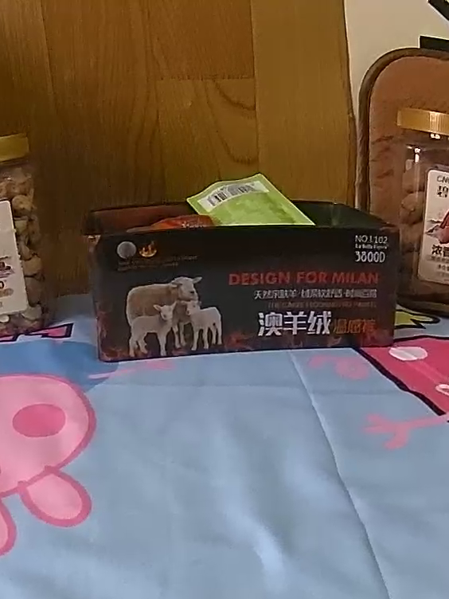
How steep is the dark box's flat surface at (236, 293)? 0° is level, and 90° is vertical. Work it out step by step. Normal (right, down, forward): x=0.19, y=0.28, z=-0.94
Up: x=0.00, y=-0.93, z=-0.36
Result: 86°.
